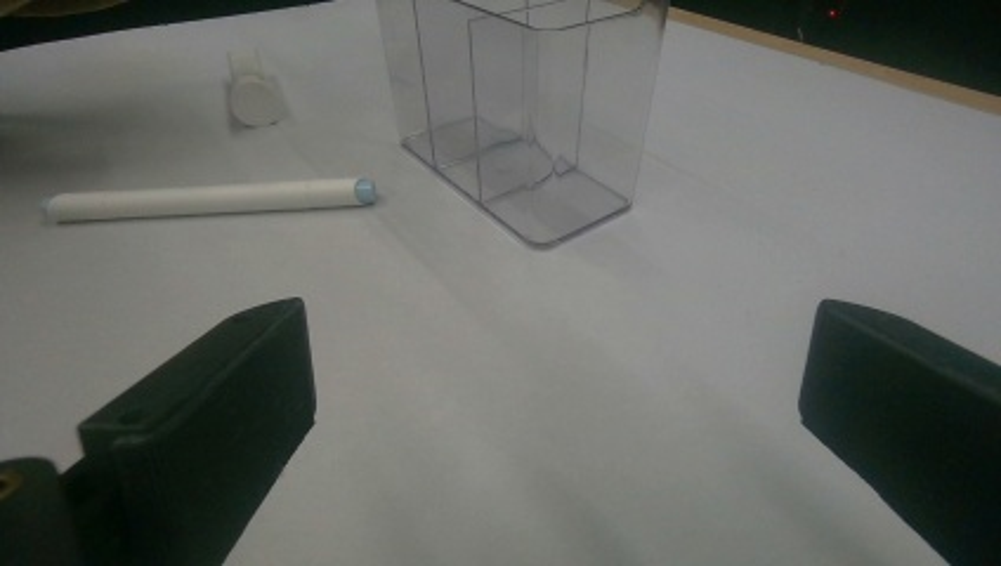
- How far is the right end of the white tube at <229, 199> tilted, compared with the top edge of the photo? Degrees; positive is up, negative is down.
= 4
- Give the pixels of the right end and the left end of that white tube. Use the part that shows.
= <374, 190> and <43, 211>
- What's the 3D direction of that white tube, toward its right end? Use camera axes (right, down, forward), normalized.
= [1.00, -0.07, 0.05]
